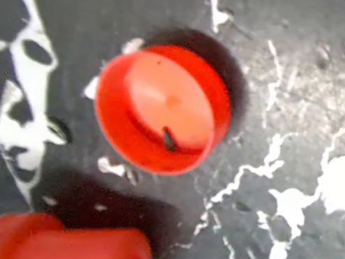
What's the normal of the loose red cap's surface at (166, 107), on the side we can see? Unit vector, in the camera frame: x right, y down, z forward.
[-0.49, 0.45, -0.75]

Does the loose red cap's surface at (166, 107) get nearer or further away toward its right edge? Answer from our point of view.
Nearer

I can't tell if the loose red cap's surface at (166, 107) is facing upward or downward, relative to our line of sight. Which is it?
Down

